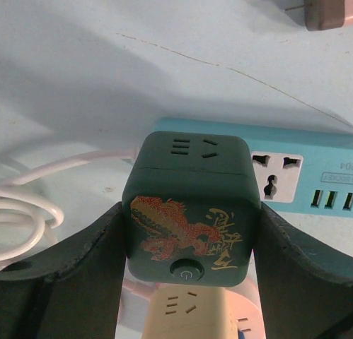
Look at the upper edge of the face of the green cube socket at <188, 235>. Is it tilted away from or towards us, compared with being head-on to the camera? towards us
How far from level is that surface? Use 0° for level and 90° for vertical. 5 degrees
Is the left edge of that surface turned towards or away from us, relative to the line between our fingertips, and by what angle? away from us by 3 degrees
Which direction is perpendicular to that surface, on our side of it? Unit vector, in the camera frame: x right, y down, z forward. (-0.11, 0.47, -0.88)
